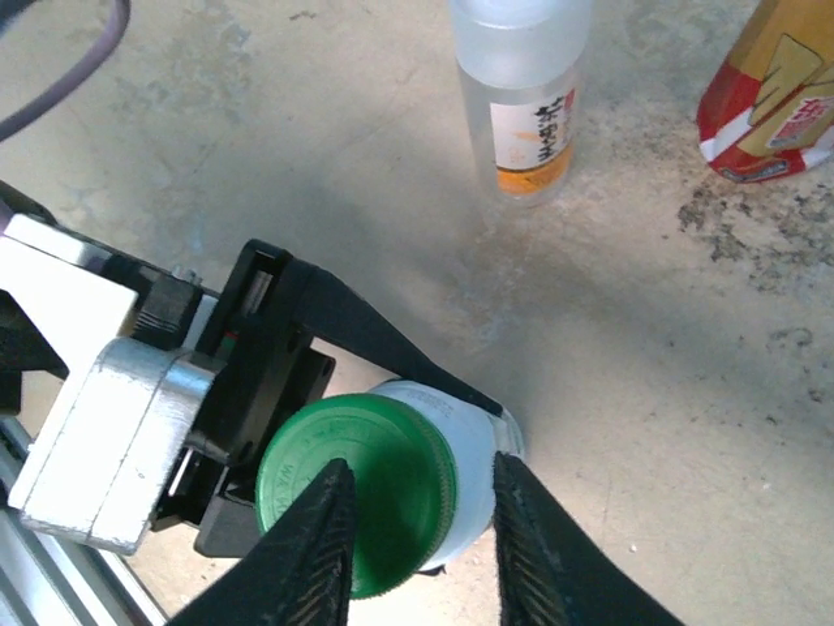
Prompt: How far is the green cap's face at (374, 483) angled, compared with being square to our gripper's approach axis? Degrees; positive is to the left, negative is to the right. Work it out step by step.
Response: Normal (right, down, forward): [-0.09, -0.21, -0.97]
Fingers: [0.01, -0.47, 0.88]
Result: 5

